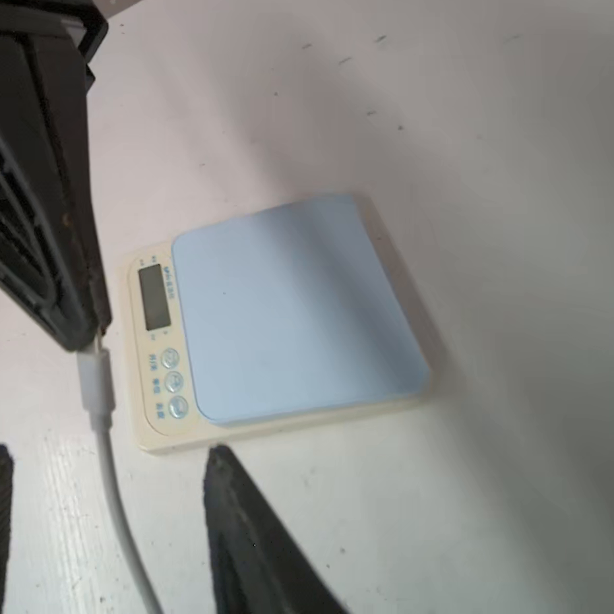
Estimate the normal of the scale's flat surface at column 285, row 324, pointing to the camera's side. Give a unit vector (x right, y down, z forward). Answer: (-0.01, -0.37, -0.93)
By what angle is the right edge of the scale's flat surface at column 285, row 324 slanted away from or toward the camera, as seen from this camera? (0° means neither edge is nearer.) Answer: 3 degrees toward the camera
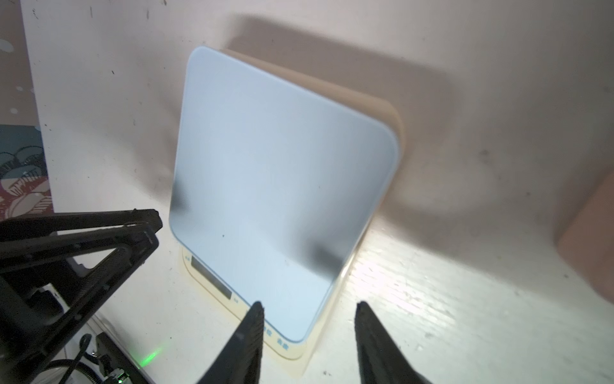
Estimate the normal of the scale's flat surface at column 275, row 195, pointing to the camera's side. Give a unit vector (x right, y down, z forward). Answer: (-0.44, 0.19, -0.88)
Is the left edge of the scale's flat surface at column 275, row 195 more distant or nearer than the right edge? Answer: more distant
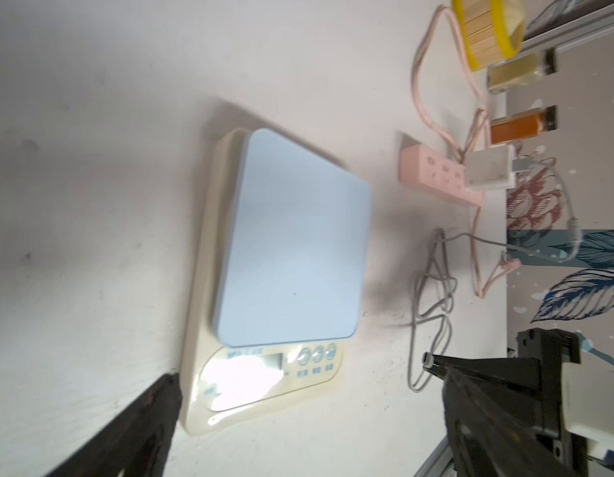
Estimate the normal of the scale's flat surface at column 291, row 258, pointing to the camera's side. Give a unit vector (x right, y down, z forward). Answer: (0.65, 0.03, -0.76)
